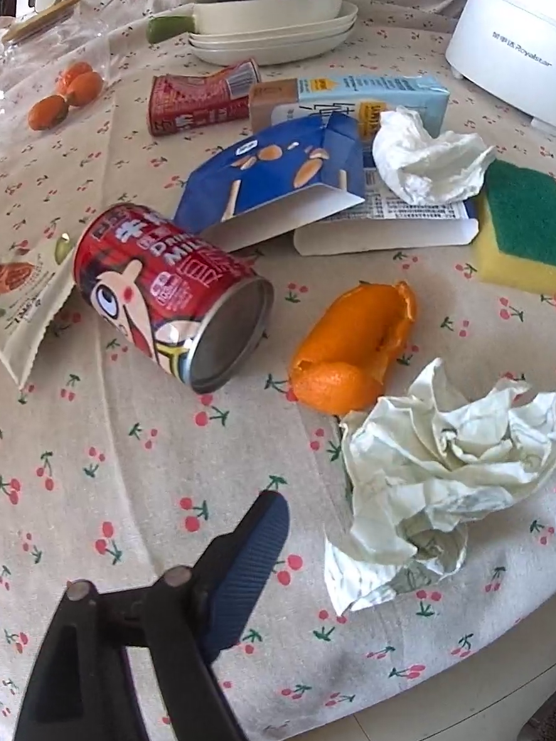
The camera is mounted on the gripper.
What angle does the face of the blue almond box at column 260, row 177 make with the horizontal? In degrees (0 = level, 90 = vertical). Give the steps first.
Normal (right, down, forward): [-0.52, -0.33, -0.79]
Up: [-0.05, -0.39, -0.92]
Result: 28 degrees
